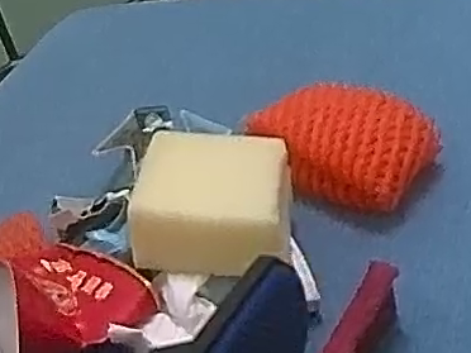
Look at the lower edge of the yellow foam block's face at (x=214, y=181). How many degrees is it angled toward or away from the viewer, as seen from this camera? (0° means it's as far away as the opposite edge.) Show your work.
Normal (right, down, forward): [0.01, -0.86, -0.52]
Result: 59 degrees toward the viewer

